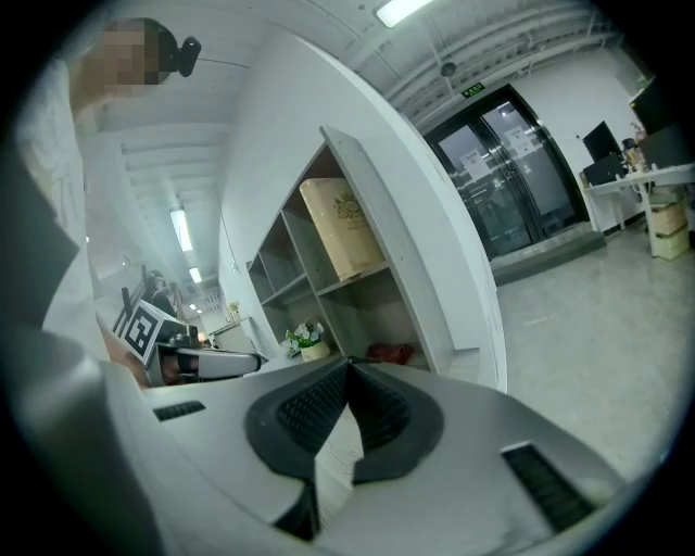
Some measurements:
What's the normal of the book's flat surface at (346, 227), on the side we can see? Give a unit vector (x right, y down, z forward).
(0.39, -0.21, -0.90)

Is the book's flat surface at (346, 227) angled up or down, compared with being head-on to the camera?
Up.

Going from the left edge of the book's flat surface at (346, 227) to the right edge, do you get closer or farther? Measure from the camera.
Farther.

